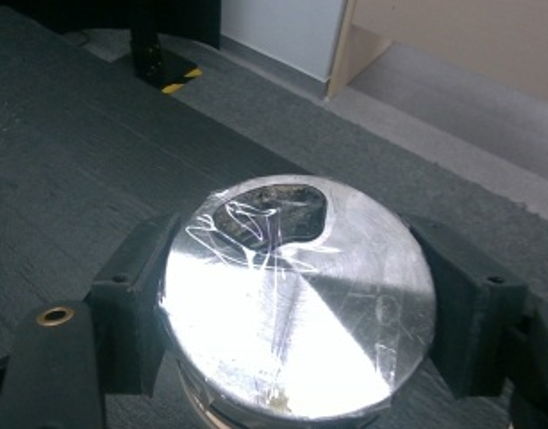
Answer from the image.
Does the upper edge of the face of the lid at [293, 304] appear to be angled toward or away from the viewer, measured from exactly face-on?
Away.
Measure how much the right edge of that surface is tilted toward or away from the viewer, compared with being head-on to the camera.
7 deg away.
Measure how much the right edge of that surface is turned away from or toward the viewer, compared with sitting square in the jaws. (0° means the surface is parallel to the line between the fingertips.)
1 deg away.
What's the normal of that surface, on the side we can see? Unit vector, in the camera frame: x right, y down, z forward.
[0.07, -0.59, -0.80]
